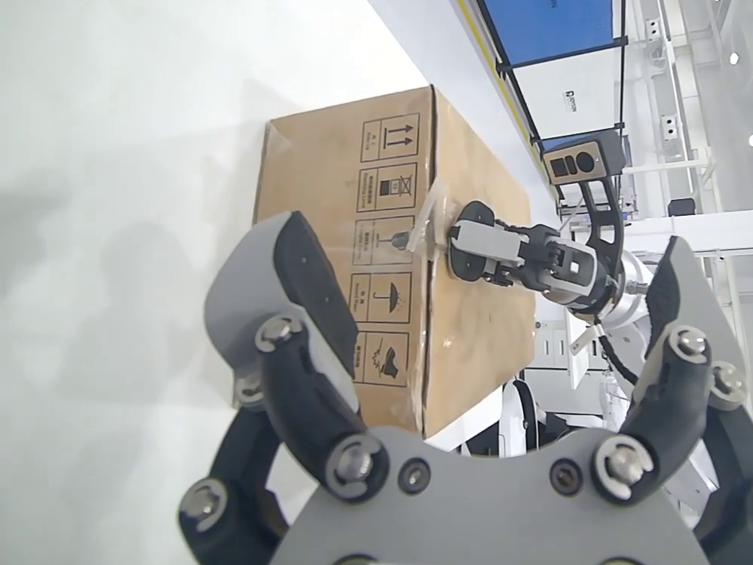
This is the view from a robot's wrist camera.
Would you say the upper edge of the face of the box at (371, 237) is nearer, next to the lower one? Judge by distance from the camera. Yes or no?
No.
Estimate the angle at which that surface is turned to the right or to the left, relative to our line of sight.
34° left.
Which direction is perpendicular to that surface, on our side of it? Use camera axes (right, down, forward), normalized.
(-0.54, -0.09, -0.84)
